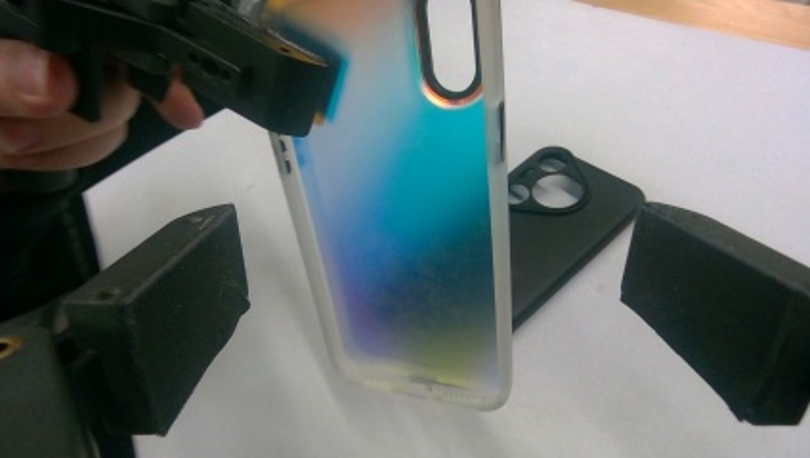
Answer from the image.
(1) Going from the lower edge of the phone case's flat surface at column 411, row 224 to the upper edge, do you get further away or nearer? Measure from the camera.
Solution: Nearer.
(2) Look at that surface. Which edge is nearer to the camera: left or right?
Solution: The right edge.
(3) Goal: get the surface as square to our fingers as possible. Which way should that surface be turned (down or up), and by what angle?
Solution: Turn it 12 degrees up.
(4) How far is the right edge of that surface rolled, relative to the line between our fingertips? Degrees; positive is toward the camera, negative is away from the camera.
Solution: 22
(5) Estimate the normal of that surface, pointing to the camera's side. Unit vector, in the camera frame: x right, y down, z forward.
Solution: (-0.38, 0.46, -0.80)
